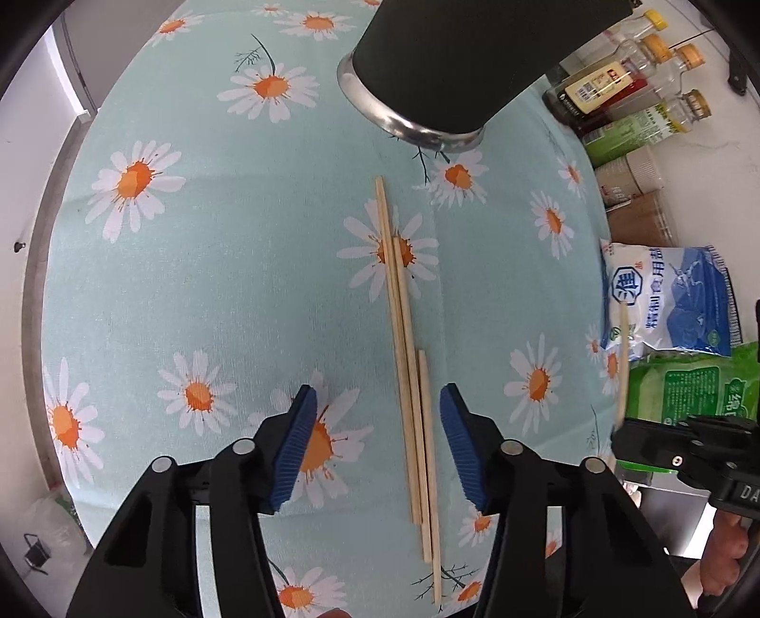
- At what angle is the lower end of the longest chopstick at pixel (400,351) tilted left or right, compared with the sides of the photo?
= Right by 6 deg.
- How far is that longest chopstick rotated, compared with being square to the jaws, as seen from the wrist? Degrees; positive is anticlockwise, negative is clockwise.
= 7
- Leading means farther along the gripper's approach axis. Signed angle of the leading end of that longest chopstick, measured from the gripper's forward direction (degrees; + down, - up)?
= -70
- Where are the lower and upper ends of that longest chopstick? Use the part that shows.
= (417,524) and (379,176)
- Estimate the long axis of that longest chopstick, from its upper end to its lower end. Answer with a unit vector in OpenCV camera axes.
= (0.11, 0.99, -0.10)
